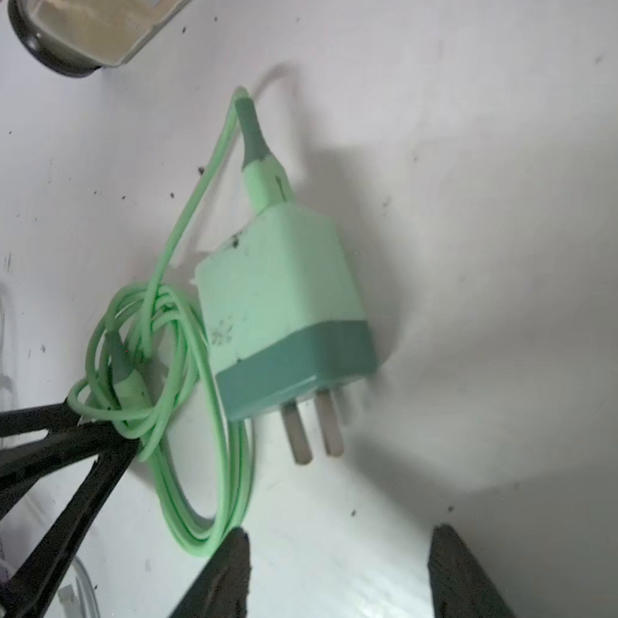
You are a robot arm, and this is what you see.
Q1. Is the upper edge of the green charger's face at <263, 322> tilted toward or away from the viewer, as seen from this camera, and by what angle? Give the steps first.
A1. Normal (right, down, forward): x=-0.61, y=-0.07, z=-0.79
Result: away by 3°

